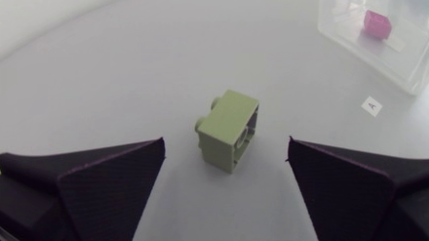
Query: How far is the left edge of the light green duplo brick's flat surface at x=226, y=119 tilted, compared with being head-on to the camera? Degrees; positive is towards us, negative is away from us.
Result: -1
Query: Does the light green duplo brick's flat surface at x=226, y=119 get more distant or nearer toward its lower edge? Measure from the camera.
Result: Nearer.
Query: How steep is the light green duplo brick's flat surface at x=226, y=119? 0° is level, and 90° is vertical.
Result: 3°.
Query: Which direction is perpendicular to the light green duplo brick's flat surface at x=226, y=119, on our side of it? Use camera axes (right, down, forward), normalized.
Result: [-0.05, -0.57, -0.82]
